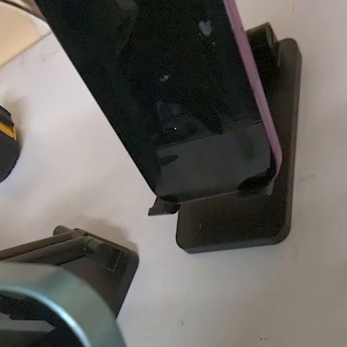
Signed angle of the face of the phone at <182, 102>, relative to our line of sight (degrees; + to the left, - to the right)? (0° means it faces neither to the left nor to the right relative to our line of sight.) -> 22
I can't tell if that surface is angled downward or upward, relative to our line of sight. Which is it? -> Down
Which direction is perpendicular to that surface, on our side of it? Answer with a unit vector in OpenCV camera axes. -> (-0.33, 0.62, -0.71)
